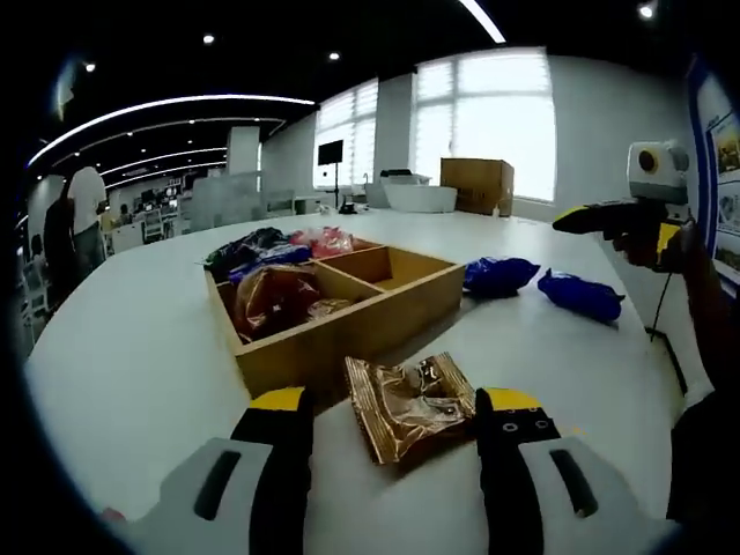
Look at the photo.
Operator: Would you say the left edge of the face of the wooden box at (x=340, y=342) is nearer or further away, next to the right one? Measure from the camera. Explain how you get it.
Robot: Normal (right, down, forward): [0.67, 0.25, -0.70]
Result: Nearer
